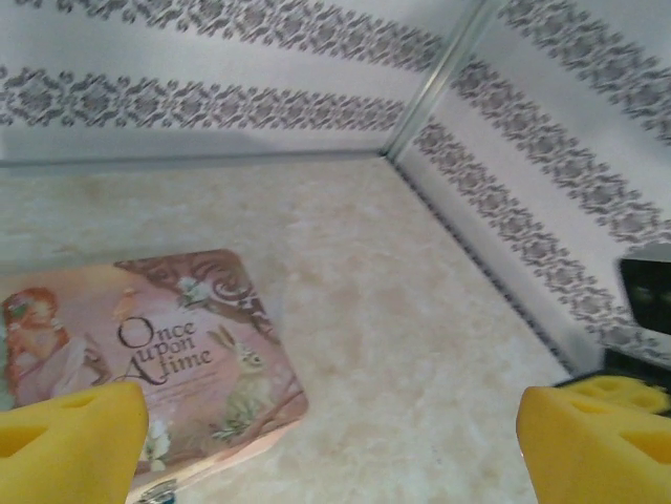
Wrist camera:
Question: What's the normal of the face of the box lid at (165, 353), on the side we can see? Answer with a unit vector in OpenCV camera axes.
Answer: (0.41, -0.63, -0.66)

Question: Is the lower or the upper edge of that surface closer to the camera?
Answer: Lower.

